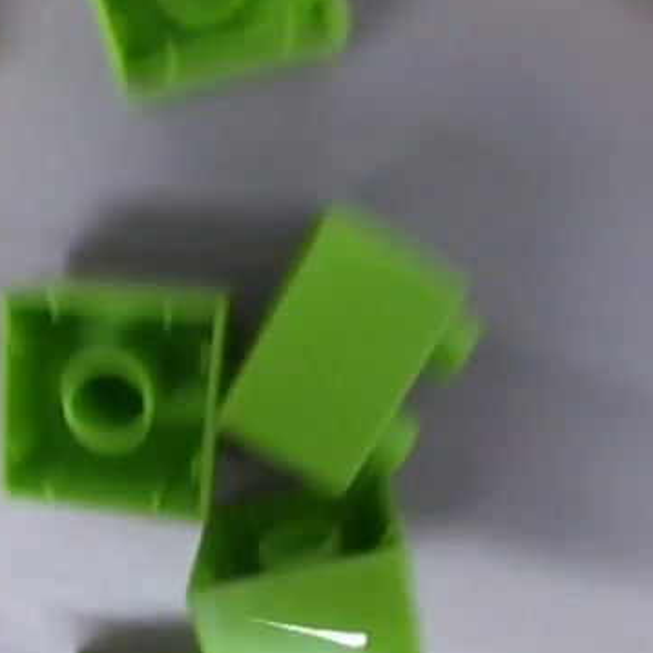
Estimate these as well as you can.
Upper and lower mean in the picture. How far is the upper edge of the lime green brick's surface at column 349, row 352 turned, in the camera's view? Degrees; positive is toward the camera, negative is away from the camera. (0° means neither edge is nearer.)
12
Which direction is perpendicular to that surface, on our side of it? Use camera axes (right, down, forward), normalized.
(0.02, 0.17, -0.99)
